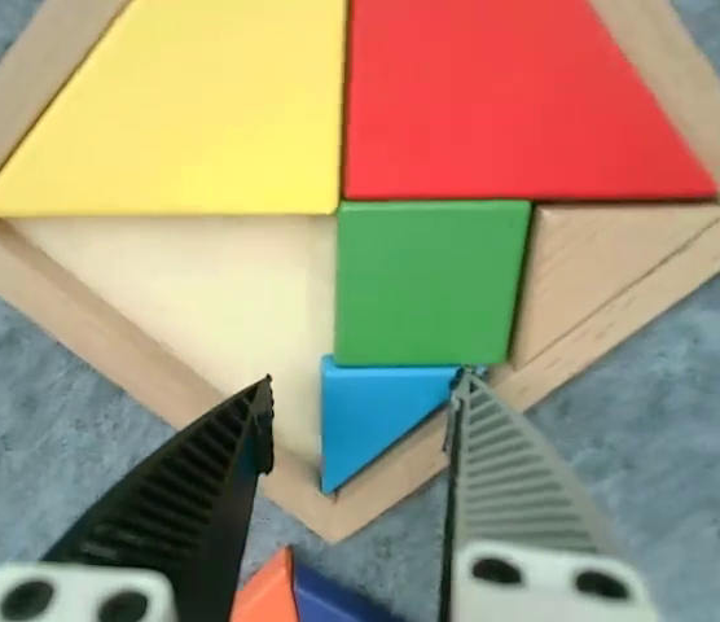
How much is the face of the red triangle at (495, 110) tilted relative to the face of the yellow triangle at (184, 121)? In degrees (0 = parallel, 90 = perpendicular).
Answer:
3 degrees
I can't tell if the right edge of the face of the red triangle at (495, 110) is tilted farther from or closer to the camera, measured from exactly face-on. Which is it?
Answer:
farther
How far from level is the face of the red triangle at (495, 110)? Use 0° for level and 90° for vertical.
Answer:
2 degrees
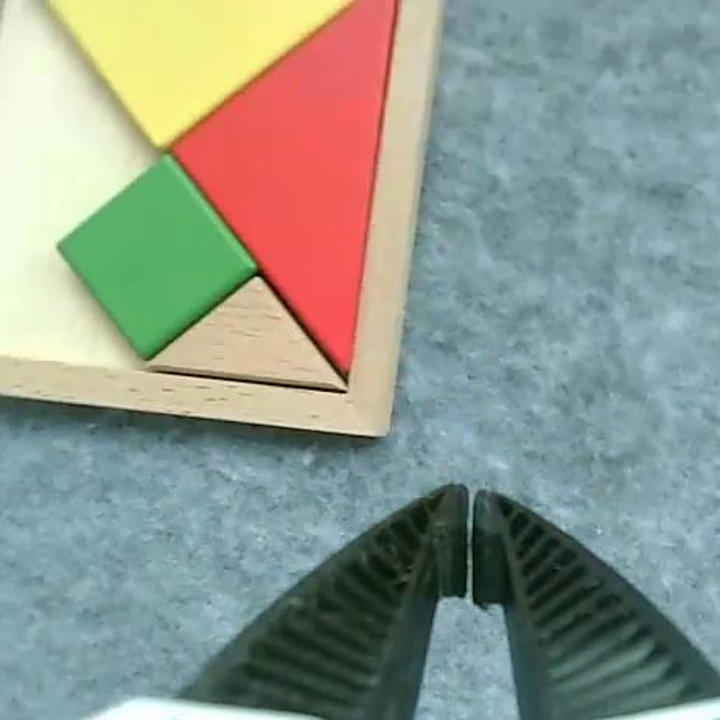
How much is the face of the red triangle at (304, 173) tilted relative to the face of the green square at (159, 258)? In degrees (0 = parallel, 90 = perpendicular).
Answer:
2 degrees
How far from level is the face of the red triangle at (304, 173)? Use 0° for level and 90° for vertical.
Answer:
1 degree
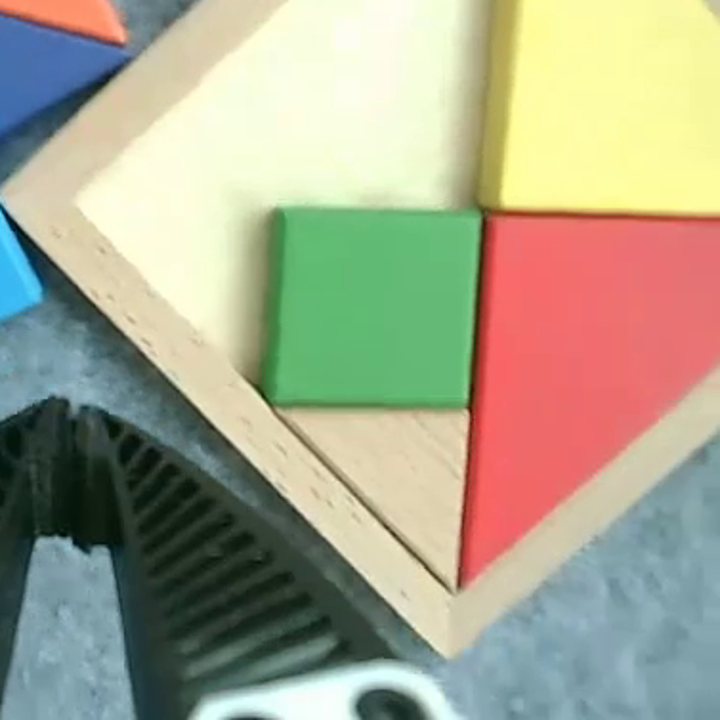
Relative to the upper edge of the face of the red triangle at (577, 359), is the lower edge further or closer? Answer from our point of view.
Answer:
further
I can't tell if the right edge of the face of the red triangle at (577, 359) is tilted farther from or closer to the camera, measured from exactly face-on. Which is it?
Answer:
farther
